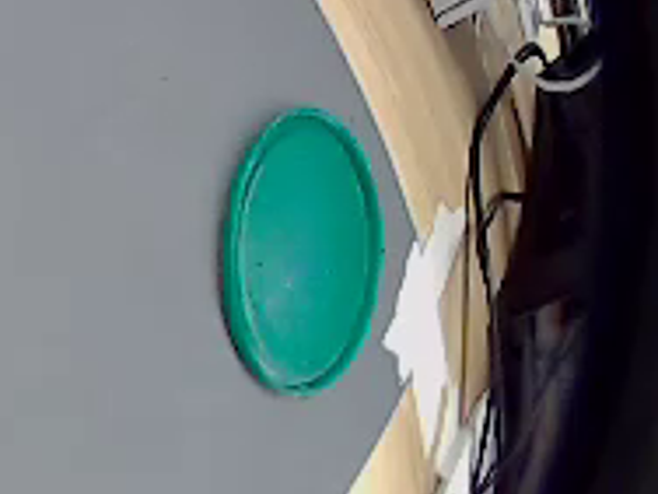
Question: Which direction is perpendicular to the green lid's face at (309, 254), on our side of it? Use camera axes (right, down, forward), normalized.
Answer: [0.72, -0.10, -0.69]

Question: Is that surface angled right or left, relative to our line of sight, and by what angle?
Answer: Right by 45 deg

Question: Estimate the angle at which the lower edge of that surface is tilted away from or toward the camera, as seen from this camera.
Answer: Toward by 8 deg

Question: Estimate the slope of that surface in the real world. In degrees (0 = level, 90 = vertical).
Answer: 1 deg

